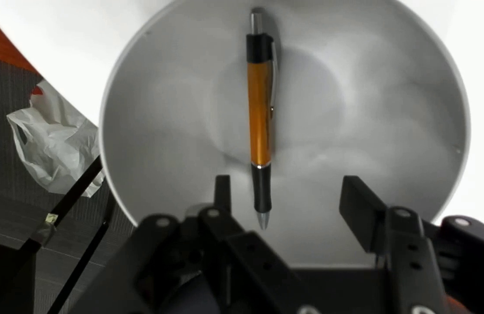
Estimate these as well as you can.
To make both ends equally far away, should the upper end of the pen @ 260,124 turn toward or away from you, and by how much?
Turn it away from me by 24 deg
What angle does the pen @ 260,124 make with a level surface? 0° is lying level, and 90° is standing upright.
4 deg
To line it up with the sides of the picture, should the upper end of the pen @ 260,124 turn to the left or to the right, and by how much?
Turn it right by 1 deg
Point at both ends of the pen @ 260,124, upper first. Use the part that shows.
259,11 and 262,229
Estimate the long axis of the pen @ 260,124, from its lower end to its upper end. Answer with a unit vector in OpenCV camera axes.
[-0.04, -0.89, -0.45]
